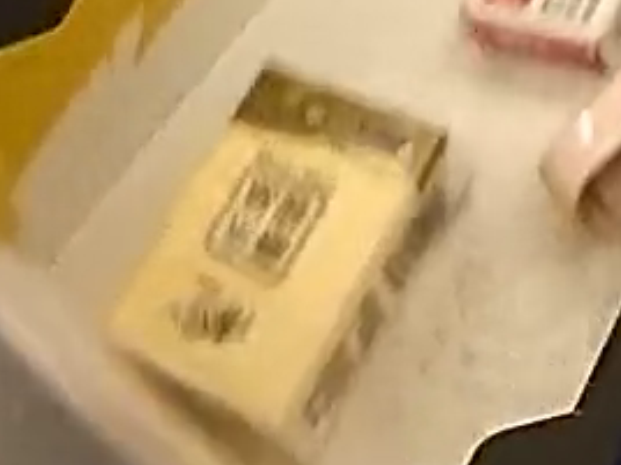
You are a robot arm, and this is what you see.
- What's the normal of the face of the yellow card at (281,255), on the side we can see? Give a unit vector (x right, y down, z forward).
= (-0.37, -0.48, -0.80)
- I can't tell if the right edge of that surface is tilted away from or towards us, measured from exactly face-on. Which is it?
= Towards.
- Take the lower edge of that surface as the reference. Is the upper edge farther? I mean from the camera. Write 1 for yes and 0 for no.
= 1
